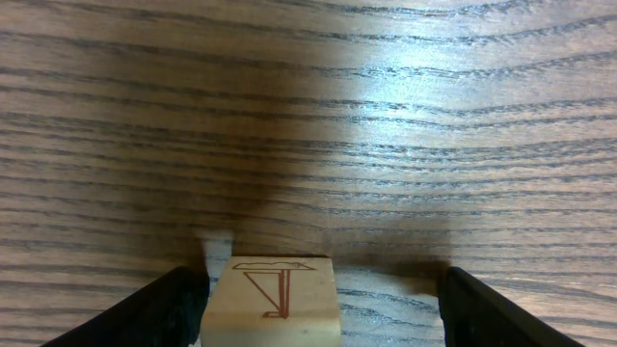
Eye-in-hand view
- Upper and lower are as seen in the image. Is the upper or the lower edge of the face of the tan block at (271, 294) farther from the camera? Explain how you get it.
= Normal (right, down, forward): [0.04, -0.97, -0.24]
Result: upper
